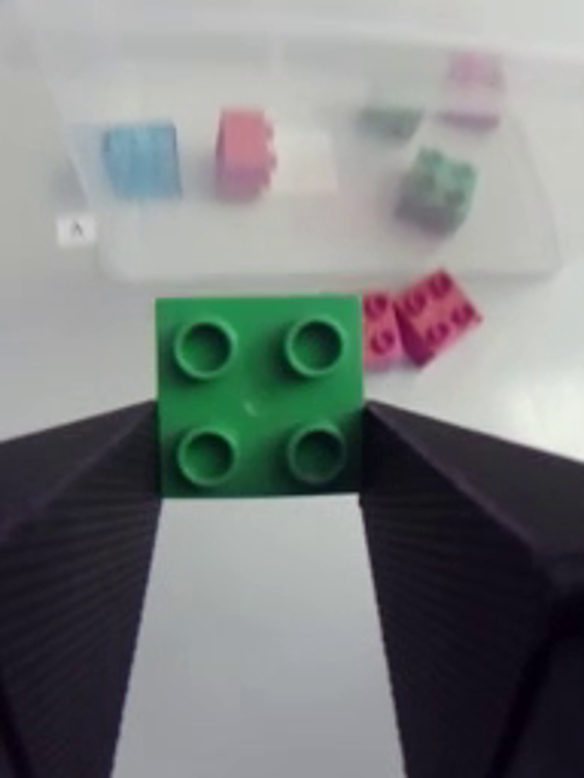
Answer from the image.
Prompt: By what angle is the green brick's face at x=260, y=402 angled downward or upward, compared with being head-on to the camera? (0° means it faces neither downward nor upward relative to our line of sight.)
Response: down by 7 deg

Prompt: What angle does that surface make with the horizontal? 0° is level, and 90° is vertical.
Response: 24 deg

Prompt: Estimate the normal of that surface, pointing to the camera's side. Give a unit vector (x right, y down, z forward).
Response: [0.03, 0.11, -0.99]

